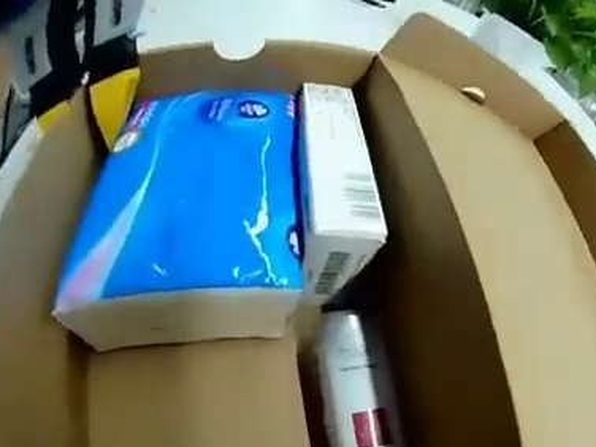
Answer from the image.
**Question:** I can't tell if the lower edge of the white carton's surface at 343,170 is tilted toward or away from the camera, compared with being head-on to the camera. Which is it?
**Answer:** toward

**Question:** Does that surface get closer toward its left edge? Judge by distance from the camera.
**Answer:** yes

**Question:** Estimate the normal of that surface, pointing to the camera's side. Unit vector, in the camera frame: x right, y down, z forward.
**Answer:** (0.10, -0.63, -0.77)

